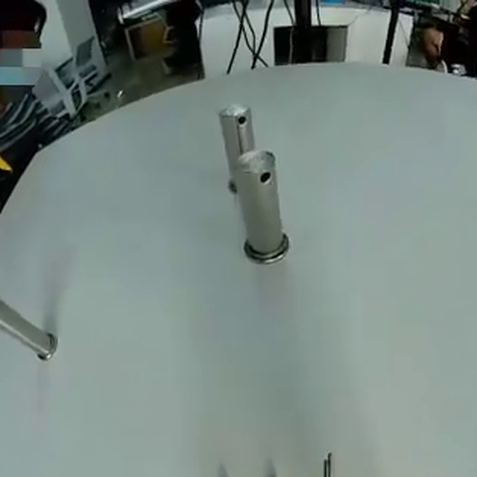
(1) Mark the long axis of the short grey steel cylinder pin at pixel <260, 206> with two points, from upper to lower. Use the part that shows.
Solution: <252, 151> and <269, 262>
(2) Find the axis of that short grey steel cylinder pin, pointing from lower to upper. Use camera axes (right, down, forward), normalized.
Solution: x=-0.18, y=-0.68, z=-0.71
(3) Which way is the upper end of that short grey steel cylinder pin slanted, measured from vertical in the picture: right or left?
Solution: left
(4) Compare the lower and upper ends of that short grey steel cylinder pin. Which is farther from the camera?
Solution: the lower end
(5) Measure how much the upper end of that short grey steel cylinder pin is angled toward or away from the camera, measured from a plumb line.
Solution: 0 deg
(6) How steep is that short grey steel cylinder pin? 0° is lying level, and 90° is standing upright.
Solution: 90 deg
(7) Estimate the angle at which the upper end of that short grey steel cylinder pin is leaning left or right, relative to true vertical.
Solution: 0 deg
